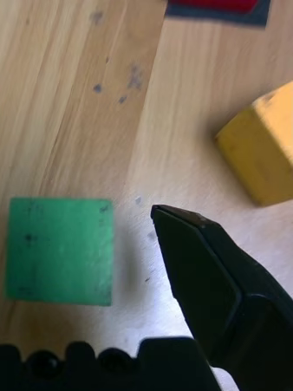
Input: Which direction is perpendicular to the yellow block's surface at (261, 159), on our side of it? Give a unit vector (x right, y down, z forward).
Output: (-0.86, 0.43, -0.27)
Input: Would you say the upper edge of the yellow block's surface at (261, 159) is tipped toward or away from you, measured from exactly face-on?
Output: Toward
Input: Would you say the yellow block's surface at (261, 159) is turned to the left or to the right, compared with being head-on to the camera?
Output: Left
